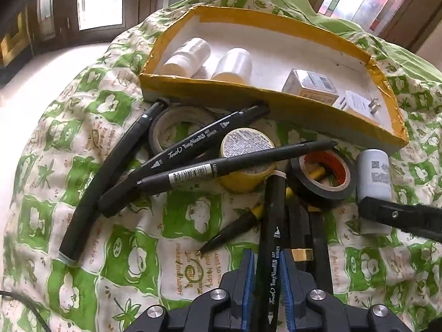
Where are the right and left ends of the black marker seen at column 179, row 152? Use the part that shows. column 267, row 105 and column 99, row 210
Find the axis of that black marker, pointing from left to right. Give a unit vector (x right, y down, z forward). x=0.77, y=-0.51, z=0.38
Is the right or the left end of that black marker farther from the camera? Right
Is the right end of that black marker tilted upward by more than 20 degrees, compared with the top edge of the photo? Yes
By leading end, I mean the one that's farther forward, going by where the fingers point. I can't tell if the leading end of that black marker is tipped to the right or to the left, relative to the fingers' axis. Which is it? Right
